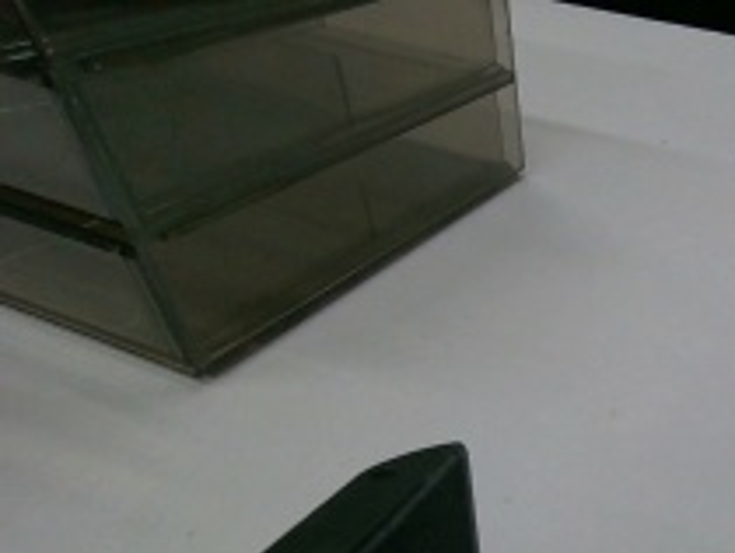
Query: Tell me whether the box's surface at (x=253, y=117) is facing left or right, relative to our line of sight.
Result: Right
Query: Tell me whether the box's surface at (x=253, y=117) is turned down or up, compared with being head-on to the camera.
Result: Down
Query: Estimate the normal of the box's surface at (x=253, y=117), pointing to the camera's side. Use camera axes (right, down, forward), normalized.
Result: [0.72, 0.27, -0.64]
